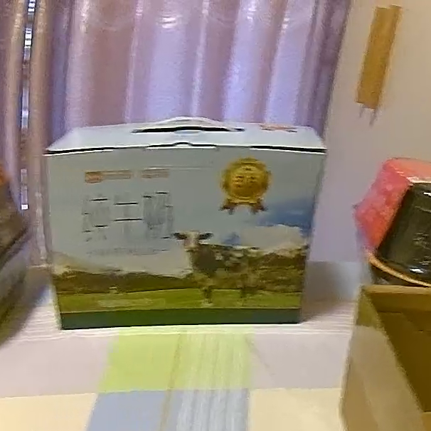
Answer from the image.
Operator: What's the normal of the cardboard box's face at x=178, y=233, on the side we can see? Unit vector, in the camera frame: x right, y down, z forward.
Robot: x=-0.02, y=0.34, z=-0.94
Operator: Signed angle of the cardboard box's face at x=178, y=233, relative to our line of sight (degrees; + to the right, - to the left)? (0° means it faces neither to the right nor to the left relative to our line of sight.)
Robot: -4
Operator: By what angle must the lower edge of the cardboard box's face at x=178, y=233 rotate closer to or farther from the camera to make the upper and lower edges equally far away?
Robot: Turn it closer to the camera by 22 degrees
